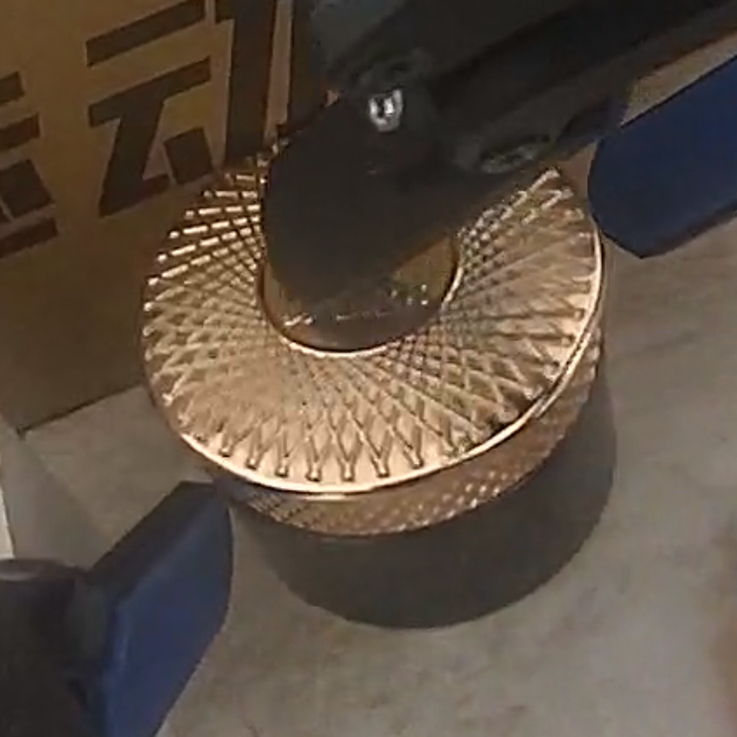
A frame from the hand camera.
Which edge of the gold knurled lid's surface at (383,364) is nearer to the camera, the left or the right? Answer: right
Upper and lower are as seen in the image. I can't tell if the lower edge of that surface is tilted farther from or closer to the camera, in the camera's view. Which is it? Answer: closer
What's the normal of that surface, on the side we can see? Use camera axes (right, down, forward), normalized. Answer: [-0.19, -0.49, -0.85]
